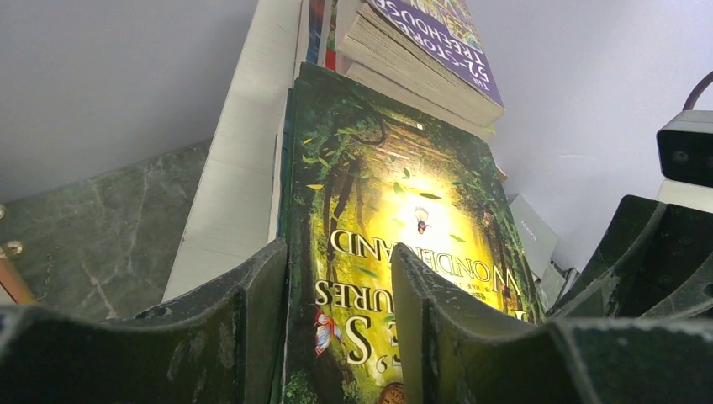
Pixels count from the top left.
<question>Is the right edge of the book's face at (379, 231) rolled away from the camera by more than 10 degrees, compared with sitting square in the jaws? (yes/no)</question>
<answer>yes</answer>
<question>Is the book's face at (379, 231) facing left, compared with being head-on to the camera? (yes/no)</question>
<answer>no</answer>
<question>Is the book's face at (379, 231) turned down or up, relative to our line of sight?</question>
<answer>up</answer>
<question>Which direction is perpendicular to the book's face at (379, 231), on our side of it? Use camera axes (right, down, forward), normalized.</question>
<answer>x=0.50, y=-0.51, z=-0.71</answer>
